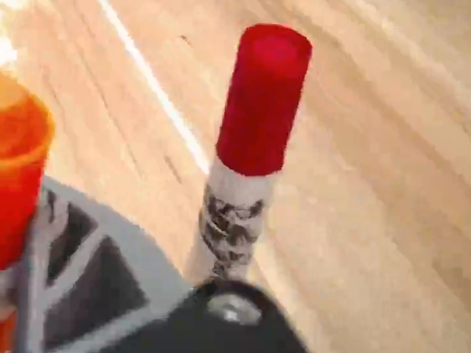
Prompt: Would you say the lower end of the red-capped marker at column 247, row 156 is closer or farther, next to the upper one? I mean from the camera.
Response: farther

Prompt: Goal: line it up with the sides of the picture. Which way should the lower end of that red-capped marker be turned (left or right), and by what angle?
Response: turn it 14° right

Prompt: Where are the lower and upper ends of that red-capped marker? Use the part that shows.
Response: column 211, row 291 and column 279, row 25

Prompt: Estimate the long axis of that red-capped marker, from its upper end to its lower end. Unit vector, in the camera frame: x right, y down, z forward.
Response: [-0.20, 0.73, 0.66]

